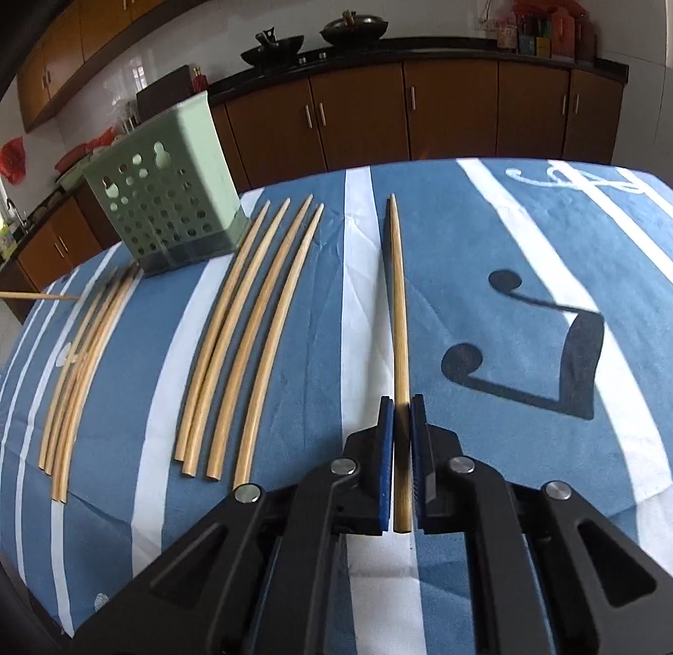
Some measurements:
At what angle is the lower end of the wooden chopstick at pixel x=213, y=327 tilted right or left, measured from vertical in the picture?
19 deg left.
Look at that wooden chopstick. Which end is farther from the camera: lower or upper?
Upper.
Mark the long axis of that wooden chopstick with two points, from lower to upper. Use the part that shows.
x=180, y=460 and x=269, y=201
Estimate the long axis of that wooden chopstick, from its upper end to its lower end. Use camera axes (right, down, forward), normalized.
[-0.04, 0.76, -0.64]
